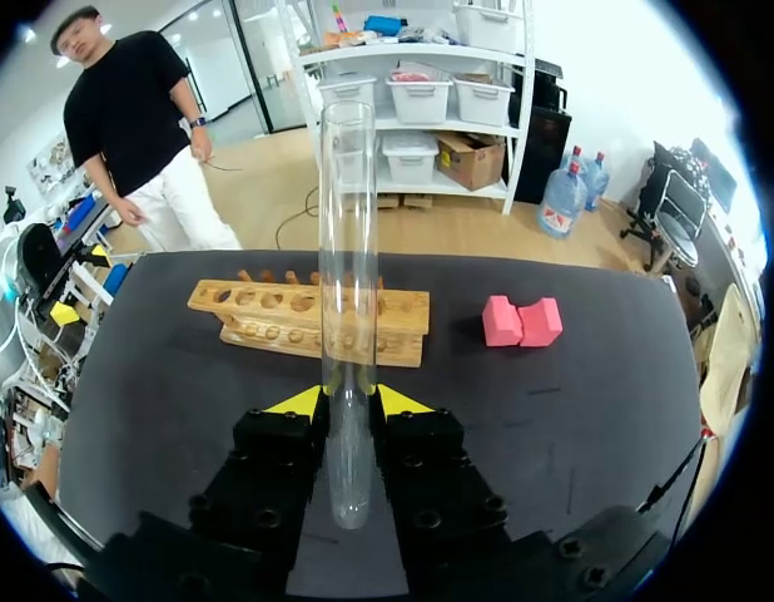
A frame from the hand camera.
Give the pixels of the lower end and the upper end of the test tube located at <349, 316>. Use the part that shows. <353, 528> and <349, 102>
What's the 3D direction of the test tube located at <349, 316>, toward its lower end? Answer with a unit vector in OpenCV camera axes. [0.00, 1.00, 0.05]
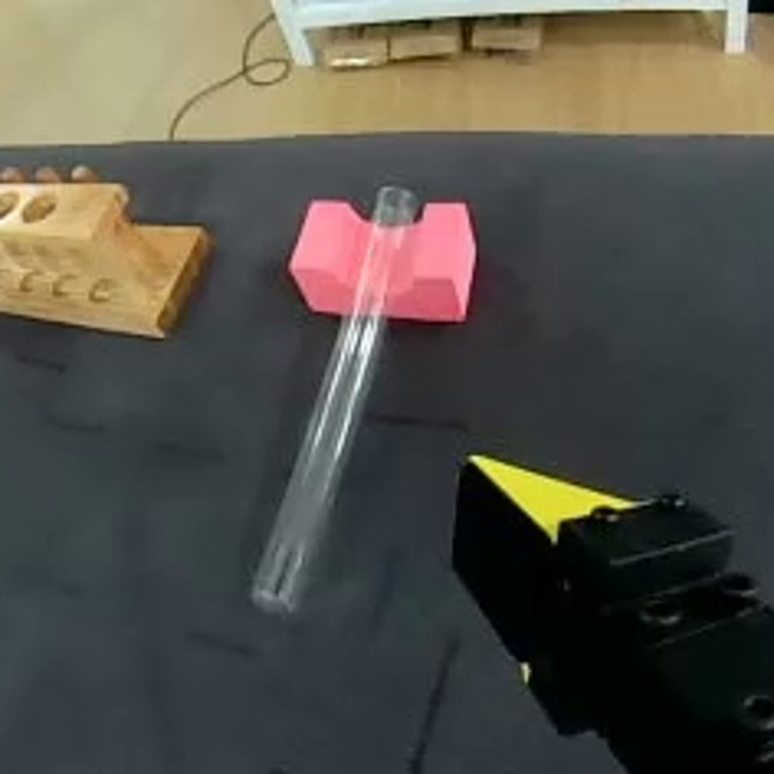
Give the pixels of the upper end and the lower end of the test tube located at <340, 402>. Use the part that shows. <399, 187> and <270, 611>
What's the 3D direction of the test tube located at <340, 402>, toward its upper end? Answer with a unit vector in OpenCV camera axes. [0.25, -0.93, 0.28]
